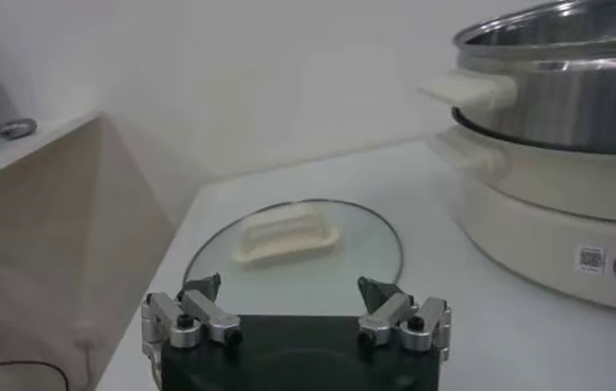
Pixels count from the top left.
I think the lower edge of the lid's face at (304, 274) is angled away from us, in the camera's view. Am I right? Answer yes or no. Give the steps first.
Normal (right, down, forward): x=-0.18, y=-0.86, z=-0.47
Result: no
